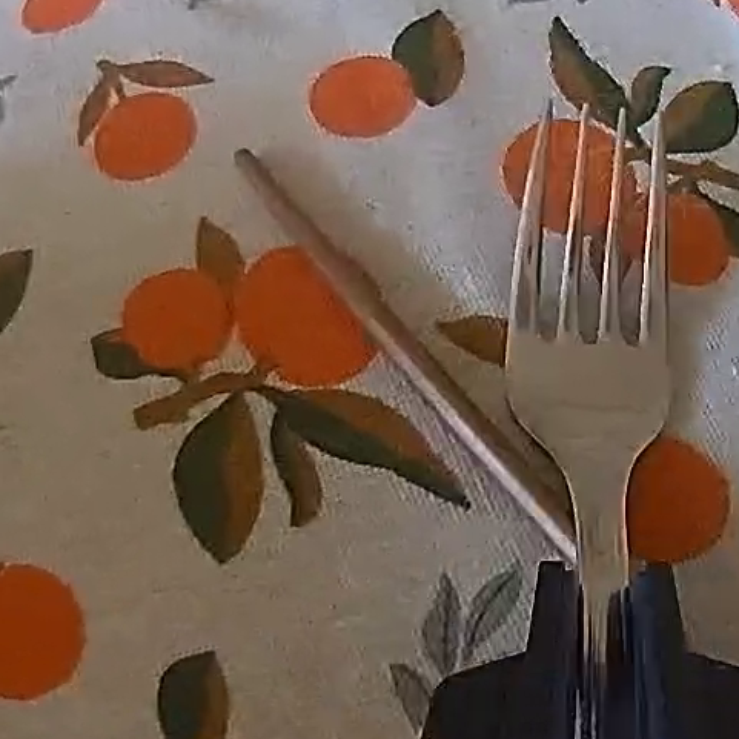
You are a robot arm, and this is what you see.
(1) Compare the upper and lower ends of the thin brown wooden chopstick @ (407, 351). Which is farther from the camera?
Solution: upper
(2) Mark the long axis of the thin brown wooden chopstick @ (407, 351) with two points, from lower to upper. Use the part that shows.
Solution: (583, 548) and (237, 149)
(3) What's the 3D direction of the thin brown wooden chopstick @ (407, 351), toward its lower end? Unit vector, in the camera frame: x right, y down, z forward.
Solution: [0.60, 0.70, -0.39]
